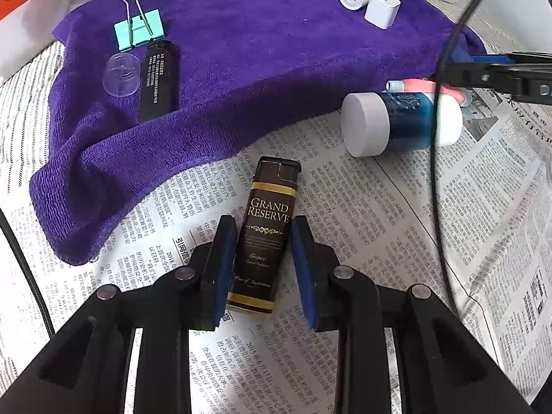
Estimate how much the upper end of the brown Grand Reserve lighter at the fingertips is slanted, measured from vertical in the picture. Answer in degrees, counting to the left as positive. -13
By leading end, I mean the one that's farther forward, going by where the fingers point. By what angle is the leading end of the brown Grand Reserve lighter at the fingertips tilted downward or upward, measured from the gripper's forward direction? upward by 47 degrees
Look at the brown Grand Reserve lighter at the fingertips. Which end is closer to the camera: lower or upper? the lower end
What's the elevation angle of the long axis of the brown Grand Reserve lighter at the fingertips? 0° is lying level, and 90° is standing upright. 2 degrees
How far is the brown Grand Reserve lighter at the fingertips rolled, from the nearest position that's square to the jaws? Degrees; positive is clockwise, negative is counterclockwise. 17
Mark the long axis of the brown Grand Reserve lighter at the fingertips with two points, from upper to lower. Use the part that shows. <280, 157> and <245, 310>
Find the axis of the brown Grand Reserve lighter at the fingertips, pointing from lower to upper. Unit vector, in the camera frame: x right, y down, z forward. [0.20, -0.94, 0.29]
